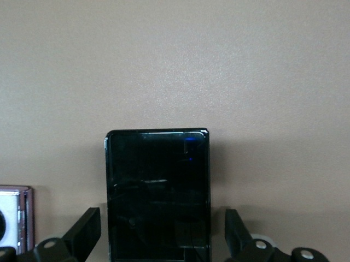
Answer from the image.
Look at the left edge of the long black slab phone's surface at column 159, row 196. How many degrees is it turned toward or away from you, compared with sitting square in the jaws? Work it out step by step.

Normal (right, down, forward): [-0.05, 0.02, -1.00]
Line between the fingertips: [1.00, -0.02, -0.01]
Result: 2° away.

